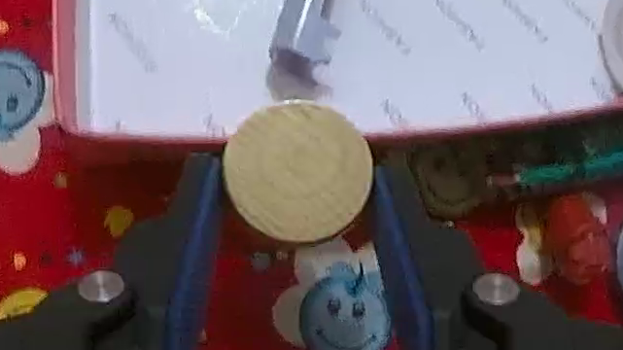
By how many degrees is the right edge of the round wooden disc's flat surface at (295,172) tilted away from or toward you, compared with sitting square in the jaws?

2 deg toward.

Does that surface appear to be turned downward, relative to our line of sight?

No.

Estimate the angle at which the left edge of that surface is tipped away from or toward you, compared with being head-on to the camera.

0 deg.

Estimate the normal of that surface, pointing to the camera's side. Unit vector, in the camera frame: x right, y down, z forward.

x=0.02, y=-0.19, z=-0.98

